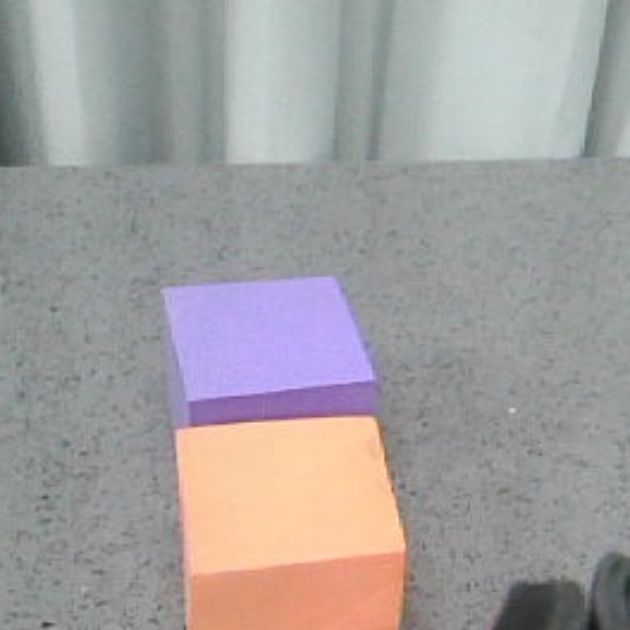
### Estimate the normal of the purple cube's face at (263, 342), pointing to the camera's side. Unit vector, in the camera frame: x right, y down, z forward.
[0.03, -0.79, -0.61]

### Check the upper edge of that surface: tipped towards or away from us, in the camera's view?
Away.

